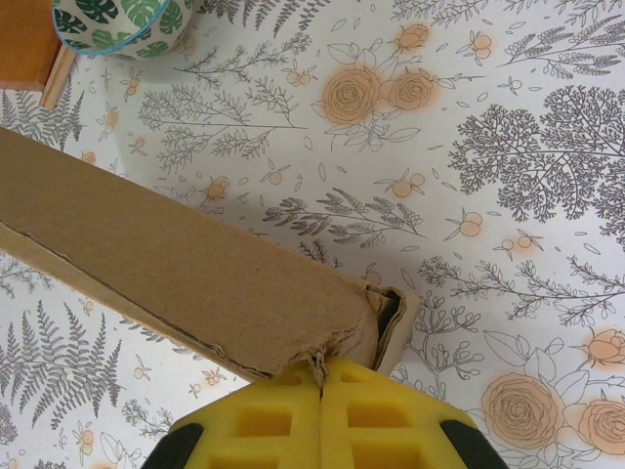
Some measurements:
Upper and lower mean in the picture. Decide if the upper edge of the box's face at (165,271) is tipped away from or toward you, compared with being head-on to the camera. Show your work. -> Normal (right, down, forward): (0.06, -0.80, -0.60)
Result: Away.
